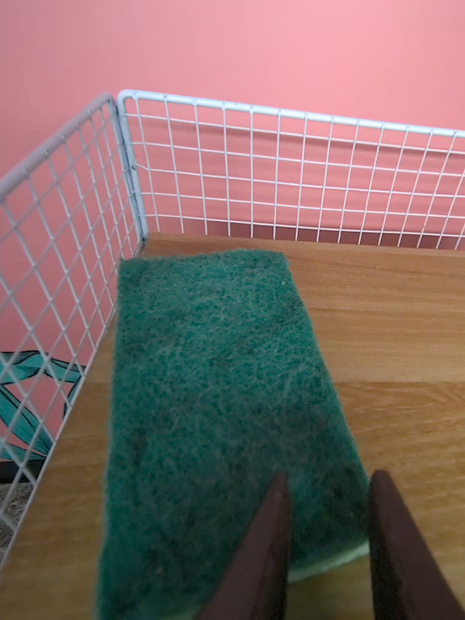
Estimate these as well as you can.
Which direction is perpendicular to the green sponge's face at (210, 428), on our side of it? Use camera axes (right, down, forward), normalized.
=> [0.02, -0.68, -0.73]
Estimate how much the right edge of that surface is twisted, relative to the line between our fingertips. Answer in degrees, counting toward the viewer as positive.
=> -11
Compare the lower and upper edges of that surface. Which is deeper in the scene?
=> the upper edge
